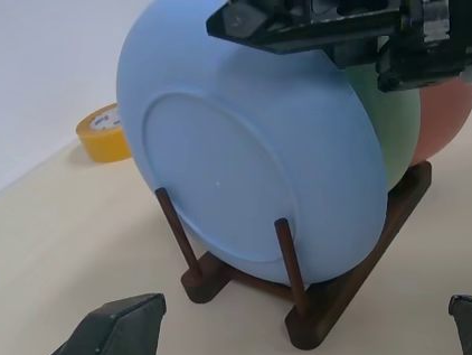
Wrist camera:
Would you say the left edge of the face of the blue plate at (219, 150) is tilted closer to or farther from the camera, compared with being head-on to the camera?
Farther
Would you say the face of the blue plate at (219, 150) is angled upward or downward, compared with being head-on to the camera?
Down
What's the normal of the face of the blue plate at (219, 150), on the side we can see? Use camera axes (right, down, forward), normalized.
[-0.62, 0.50, -0.60]
